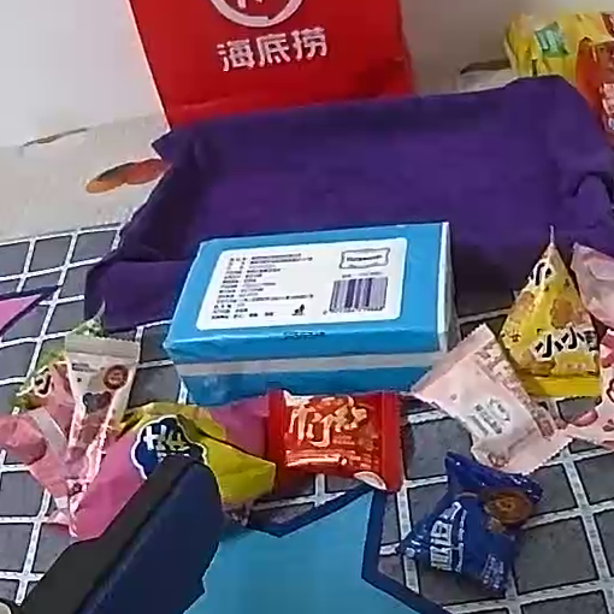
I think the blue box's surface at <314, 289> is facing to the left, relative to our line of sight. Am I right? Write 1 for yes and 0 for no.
1
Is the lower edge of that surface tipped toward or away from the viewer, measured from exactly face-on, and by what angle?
46 degrees toward the viewer
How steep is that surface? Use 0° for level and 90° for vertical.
3 degrees
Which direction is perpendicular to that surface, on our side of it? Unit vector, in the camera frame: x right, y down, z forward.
(-0.24, -0.69, -0.69)
